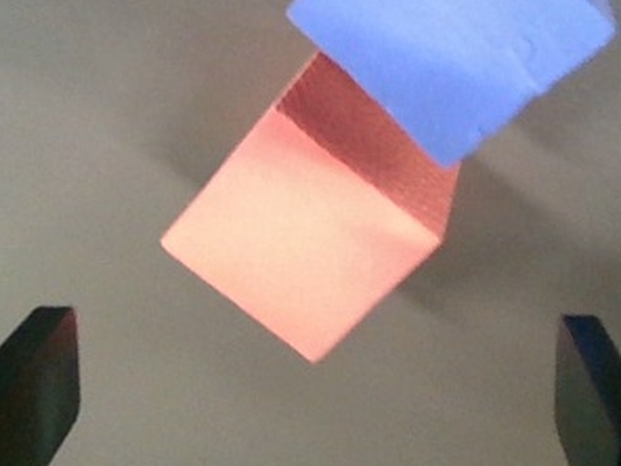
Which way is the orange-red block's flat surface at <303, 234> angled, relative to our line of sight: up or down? down
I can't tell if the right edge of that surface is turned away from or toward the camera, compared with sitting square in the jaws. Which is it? toward
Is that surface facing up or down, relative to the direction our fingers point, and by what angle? 13° down
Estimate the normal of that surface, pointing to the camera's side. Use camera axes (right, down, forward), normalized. (-0.26, 0.51, -0.82)
